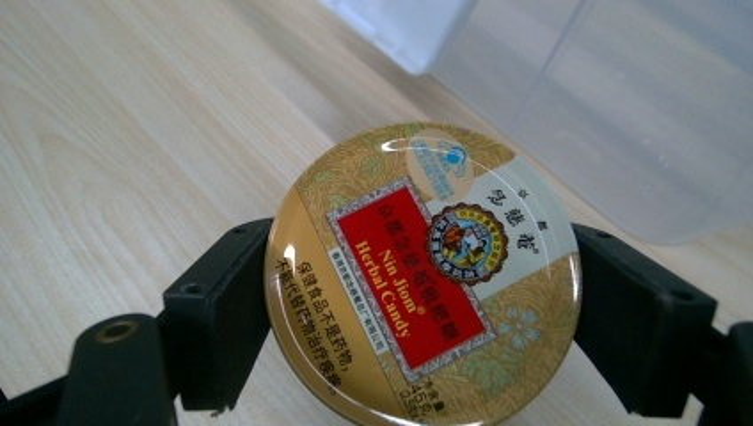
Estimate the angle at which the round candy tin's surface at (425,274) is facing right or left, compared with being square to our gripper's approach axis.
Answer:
left by 2°
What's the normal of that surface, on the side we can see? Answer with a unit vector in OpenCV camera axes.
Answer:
(-0.03, -0.22, -0.98)
